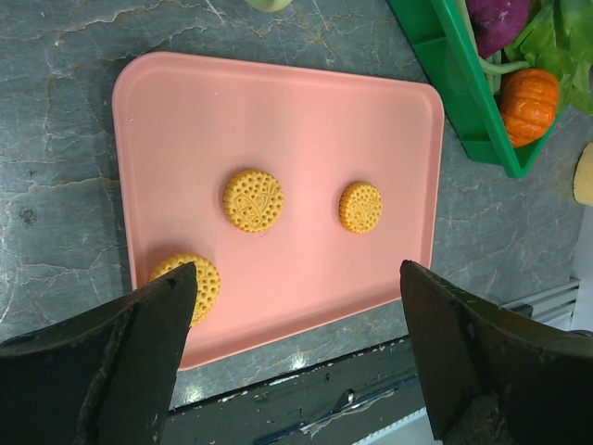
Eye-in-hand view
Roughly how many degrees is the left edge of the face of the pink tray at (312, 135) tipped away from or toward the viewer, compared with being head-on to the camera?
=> Toward the viewer by 35°
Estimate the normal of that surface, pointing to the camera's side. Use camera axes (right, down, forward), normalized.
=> [0.53, 0.20, -0.82]
